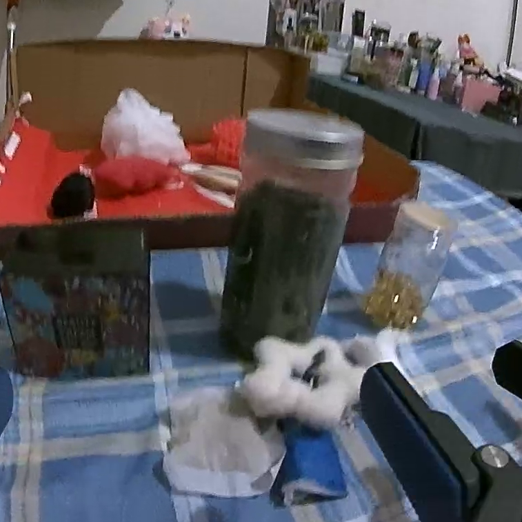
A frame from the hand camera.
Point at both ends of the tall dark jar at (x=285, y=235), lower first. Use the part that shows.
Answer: (x=251, y=361) and (x=313, y=109)
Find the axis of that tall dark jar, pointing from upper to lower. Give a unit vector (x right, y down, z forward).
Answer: (-0.20, 0.85, 0.49)
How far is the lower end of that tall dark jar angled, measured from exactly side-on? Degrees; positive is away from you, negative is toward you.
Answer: 28
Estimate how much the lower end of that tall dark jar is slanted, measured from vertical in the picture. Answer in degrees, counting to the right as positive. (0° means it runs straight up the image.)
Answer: -14
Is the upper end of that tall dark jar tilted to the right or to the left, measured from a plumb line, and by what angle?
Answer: 2 deg right
